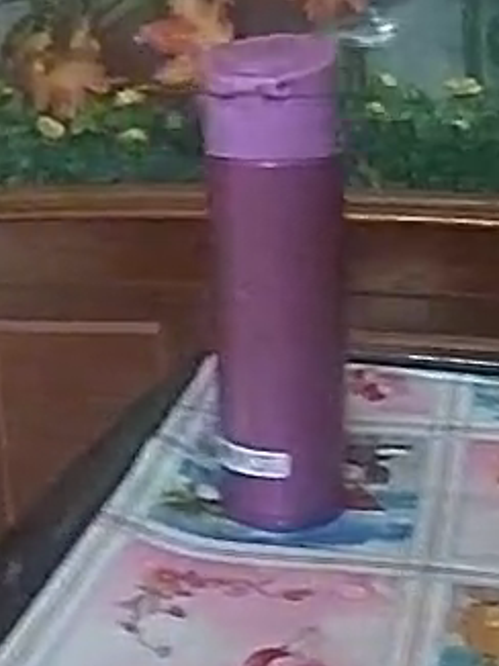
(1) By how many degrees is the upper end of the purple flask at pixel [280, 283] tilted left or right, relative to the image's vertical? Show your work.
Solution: Ends: upper [274, 35]; lower [277, 532]
Result: 0 degrees
